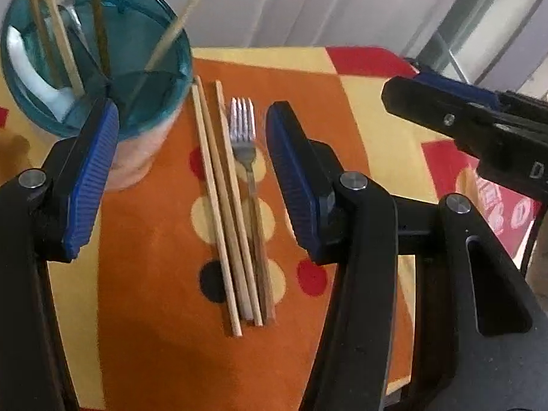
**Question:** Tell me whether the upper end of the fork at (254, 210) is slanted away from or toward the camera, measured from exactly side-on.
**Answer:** Away

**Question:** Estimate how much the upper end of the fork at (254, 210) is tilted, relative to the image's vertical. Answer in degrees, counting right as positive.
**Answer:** -8

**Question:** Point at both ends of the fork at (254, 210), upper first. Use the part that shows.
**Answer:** (237, 97) and (268, 322)

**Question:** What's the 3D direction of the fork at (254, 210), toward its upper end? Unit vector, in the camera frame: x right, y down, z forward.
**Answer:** x=-0.17, y=-0.94, z=0.30

